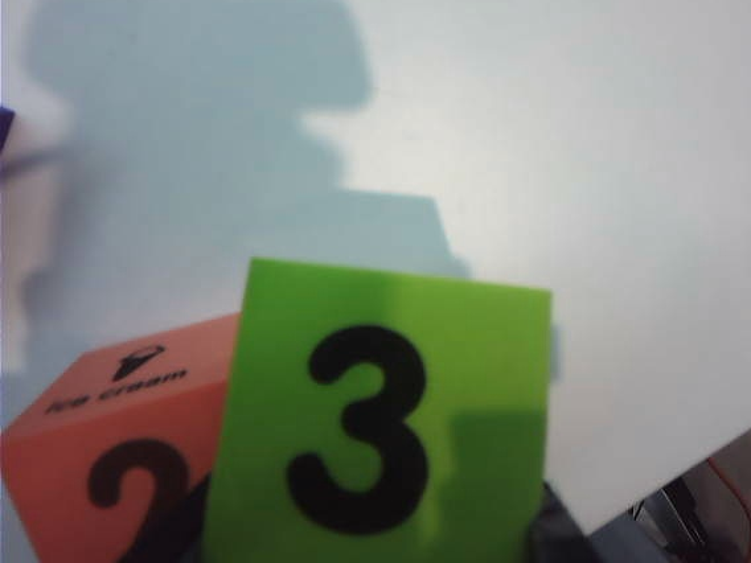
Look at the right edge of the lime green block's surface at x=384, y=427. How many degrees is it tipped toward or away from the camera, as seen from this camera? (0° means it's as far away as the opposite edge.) 1° away
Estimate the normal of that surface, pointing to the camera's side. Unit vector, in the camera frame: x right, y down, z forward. (0.00, -0.24, -0.97)
